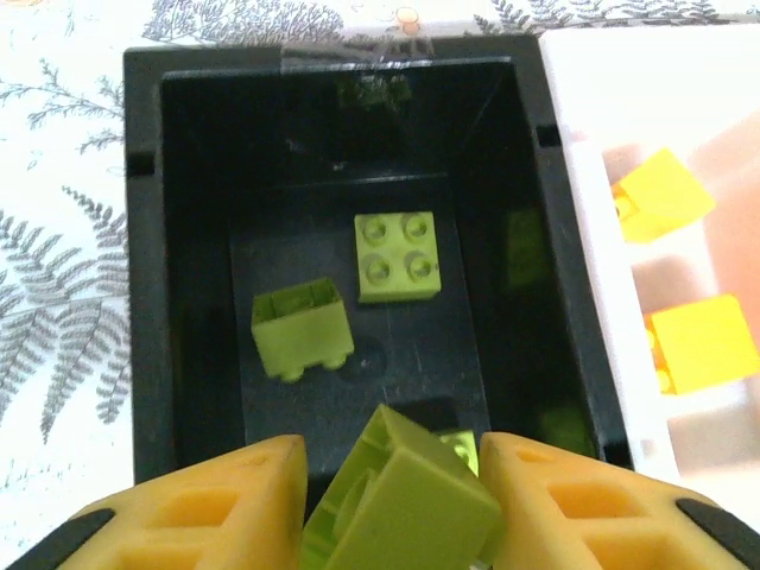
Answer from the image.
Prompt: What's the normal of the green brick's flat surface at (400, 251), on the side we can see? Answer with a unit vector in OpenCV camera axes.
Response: [0.10, -0.14, -0.98]

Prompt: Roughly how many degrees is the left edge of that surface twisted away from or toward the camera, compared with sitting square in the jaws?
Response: 7 degrees toward

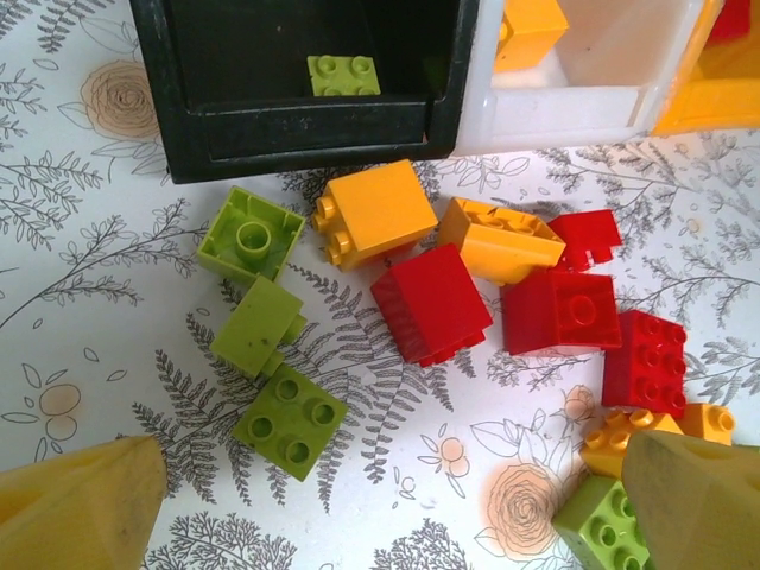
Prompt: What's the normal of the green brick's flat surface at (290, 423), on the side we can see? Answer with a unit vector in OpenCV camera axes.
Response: [0.25, -0.25, -0.94]

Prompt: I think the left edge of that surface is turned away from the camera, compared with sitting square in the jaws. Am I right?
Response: nope

